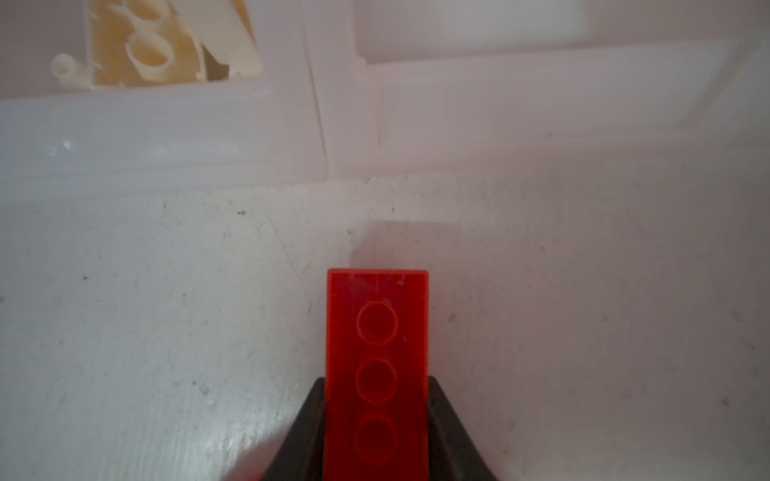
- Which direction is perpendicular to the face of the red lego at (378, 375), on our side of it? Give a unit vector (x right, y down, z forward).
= (0.04, -0.11, -0.99)
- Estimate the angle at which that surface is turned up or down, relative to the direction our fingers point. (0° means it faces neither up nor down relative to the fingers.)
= 33° up
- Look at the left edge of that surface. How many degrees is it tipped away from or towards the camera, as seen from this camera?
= 1° towards the camera
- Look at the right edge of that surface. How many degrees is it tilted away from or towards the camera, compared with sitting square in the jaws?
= 1° towards the camera
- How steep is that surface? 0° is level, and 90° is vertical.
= 2°
